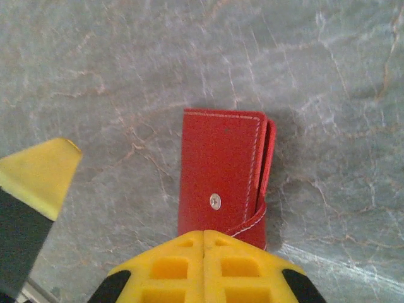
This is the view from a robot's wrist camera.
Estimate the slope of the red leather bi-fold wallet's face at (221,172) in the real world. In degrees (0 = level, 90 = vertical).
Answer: 10 degrees
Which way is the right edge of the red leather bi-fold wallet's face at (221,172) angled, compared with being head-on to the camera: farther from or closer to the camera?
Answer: closer
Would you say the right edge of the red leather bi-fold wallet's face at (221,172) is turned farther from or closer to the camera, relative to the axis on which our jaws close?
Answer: closer
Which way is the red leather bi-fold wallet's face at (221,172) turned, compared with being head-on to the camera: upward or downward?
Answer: down
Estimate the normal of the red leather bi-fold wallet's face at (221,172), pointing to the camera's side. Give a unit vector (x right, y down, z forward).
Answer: x=-0.68, y=0.07, z=-0.73
